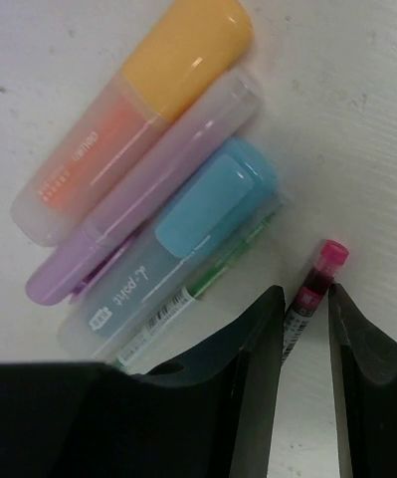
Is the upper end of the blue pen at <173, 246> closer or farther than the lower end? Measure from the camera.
closer
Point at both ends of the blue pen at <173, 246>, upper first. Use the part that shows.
<261, 154> and <71, 353>
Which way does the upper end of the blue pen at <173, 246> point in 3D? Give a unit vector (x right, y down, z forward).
x=0.58, y=-0.61, z=-0.53
